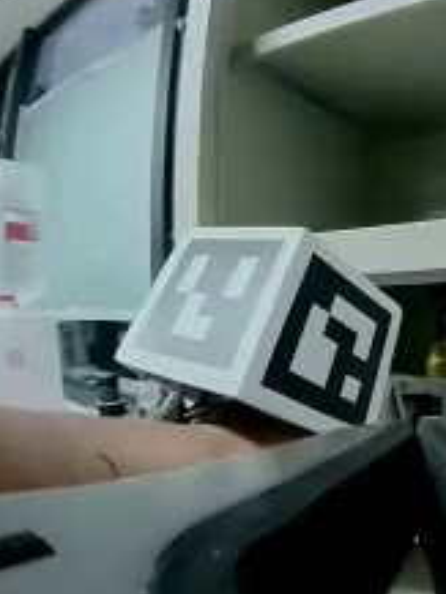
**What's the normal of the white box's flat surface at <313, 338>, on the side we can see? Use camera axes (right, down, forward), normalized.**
[0.47, -0.08, -0.88]

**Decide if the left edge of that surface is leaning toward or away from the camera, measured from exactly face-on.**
toward

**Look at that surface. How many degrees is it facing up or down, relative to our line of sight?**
up by 2 degrees

